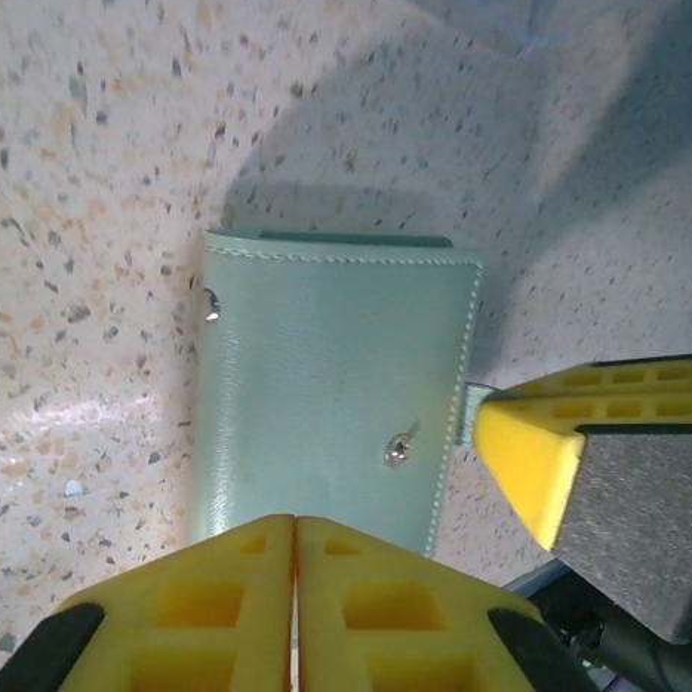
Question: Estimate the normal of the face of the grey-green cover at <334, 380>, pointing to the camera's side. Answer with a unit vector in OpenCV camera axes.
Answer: x=0.60, y=0.28, z=-0.75

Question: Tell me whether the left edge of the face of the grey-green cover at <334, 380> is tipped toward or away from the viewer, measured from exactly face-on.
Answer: toward

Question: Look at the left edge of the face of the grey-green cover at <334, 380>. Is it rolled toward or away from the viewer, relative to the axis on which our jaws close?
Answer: toward

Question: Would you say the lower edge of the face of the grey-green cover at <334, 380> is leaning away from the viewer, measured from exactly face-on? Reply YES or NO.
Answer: YES

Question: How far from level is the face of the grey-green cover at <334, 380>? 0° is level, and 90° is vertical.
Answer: 7°

